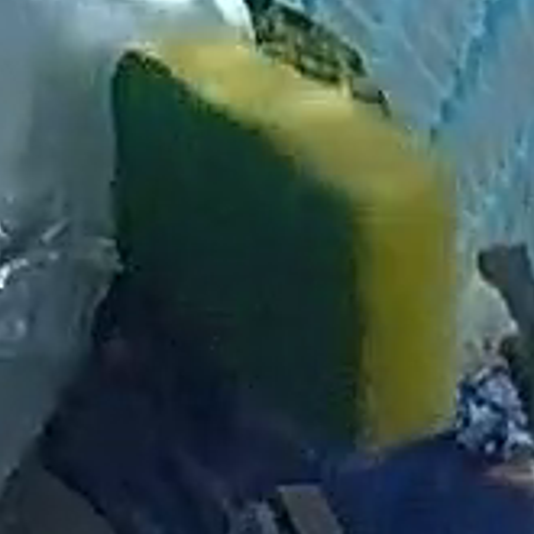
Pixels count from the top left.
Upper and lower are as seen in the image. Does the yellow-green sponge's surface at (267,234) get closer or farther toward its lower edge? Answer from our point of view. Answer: farther
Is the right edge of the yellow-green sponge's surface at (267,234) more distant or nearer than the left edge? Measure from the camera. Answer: nearer
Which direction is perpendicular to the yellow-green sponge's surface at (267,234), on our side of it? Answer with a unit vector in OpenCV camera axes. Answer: x=-0.89, y=0.18, z=-0.42
